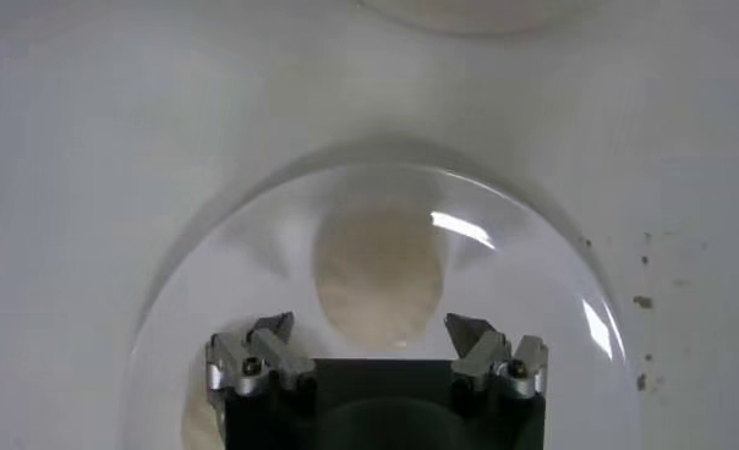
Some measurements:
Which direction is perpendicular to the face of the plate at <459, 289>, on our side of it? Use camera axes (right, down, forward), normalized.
(0.08, 0.02, -1.00)
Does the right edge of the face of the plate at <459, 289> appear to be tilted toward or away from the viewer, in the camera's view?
Away
